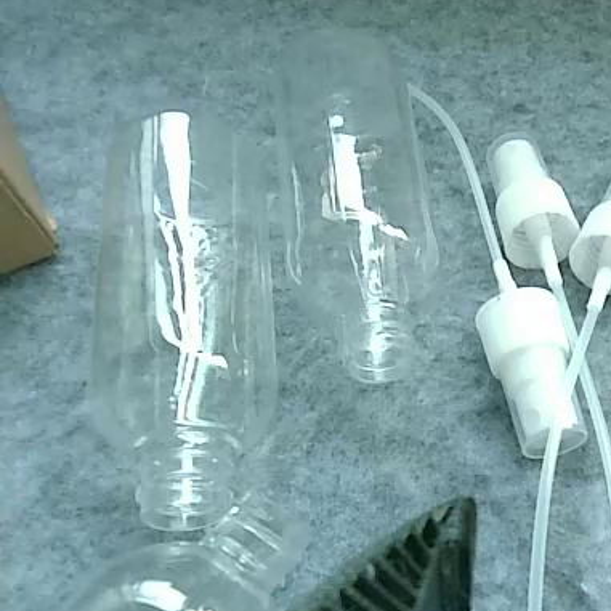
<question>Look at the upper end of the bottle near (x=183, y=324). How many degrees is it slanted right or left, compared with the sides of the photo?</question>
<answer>Right by 1 deg.</answer>
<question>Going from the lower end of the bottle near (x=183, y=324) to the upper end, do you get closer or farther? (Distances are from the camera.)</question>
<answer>Farther.</answer>
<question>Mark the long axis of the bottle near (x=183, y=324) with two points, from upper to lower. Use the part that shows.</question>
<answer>(x=186, y=112) and (x=180, y=530)</answer>
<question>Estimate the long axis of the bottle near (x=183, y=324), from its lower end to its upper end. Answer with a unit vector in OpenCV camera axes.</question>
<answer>x=-0.03, y=-0.88, z=0.47</answer>
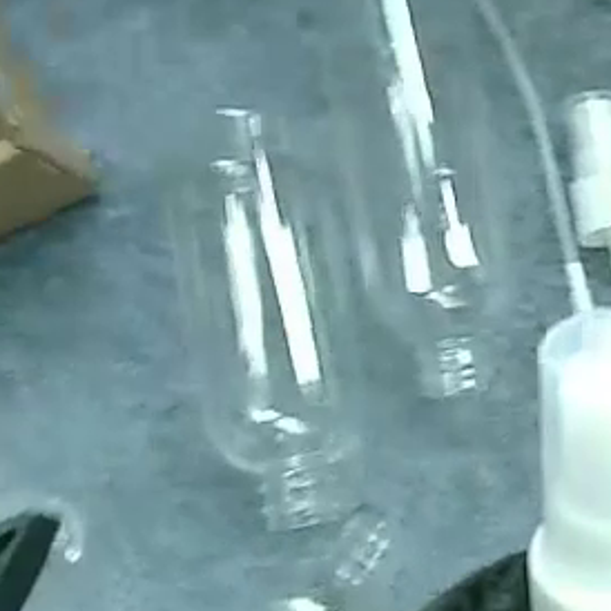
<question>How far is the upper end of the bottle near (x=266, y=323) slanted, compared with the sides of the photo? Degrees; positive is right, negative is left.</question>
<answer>-10</answer>
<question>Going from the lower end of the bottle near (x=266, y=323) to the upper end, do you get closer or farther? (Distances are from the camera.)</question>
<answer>Farther.</answer>
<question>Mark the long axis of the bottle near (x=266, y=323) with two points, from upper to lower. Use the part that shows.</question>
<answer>(x=228, y=109) and (x=302, y=526)</answer>
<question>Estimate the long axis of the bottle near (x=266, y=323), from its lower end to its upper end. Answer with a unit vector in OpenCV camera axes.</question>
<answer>x=-0.15, y=-0.97, z=0.20</answer>
